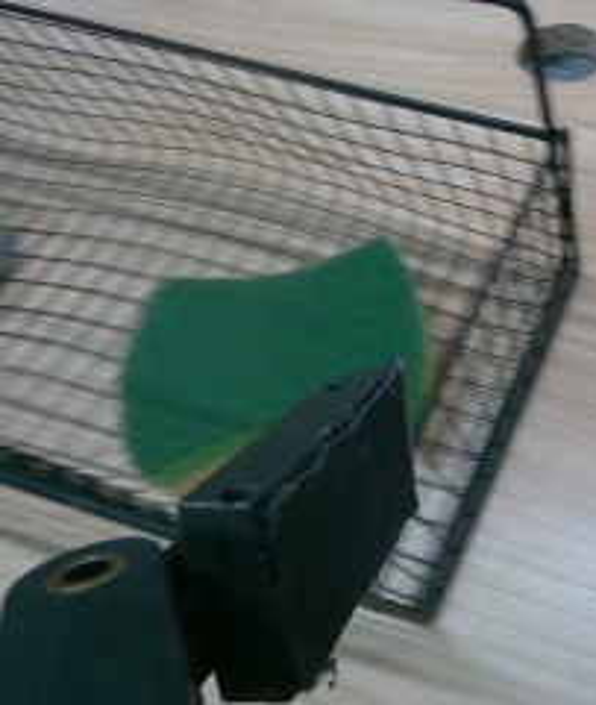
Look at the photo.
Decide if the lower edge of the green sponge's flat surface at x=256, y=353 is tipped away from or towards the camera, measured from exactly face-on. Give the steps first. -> Normal (right, down, forward): [-0.41, -0.49, -0.77]
Result: towards
